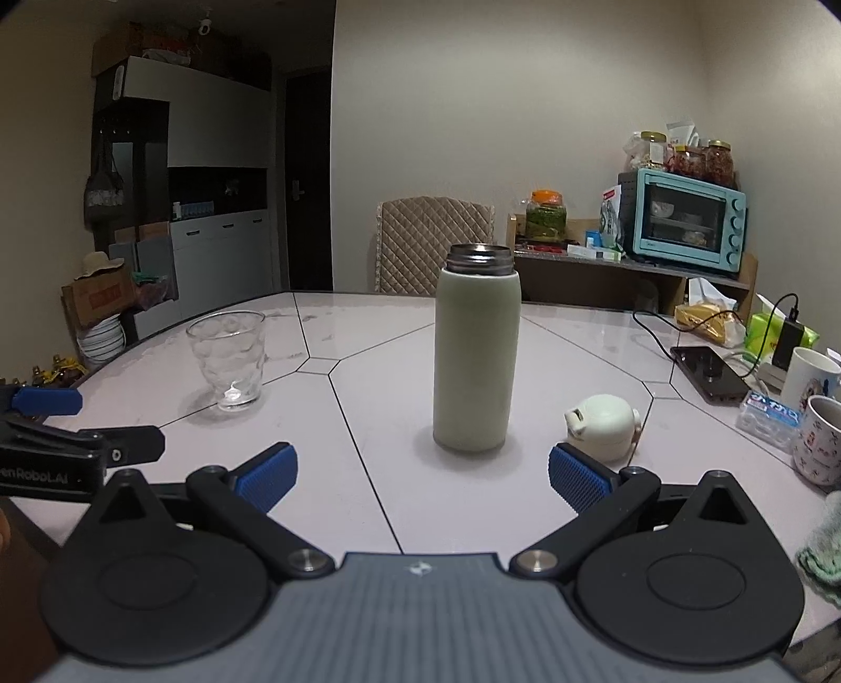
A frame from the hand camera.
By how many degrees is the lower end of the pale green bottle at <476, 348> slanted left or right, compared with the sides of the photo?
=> Left by 4 deg
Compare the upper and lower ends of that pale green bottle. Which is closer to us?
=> The upper end
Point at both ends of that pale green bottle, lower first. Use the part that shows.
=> <466, 453> and <482, 243>
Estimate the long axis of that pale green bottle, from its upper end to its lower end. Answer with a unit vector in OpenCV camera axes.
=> (-0.02, 0.94, 0.34)
